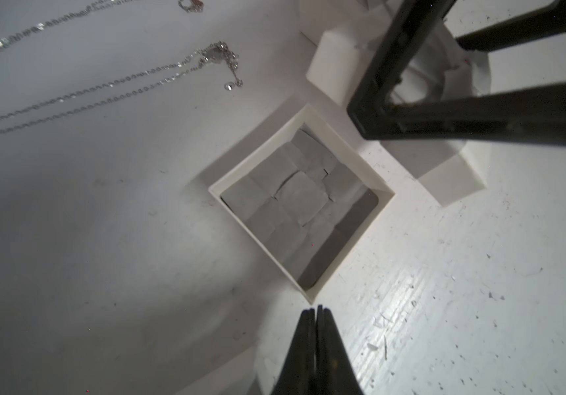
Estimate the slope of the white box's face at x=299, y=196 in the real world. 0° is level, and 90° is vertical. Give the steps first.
Normal (right, down, forward): x=0.05, y=-0.23, z=-0.97
Up: x=0.06, y=-0.25, z=-0.97
Result: 1°

